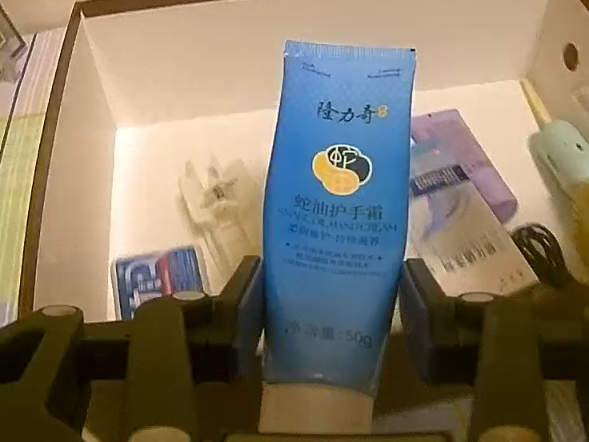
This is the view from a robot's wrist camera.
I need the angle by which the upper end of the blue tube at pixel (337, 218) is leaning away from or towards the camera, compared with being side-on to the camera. 29° away from the camera.
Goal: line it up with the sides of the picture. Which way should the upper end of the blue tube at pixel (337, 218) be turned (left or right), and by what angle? Turn it 3° left.
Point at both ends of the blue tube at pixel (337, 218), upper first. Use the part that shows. (346, 44) and (328, 391)
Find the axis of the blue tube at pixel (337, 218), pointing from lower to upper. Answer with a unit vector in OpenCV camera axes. [0.08, -0.90, 0.43]
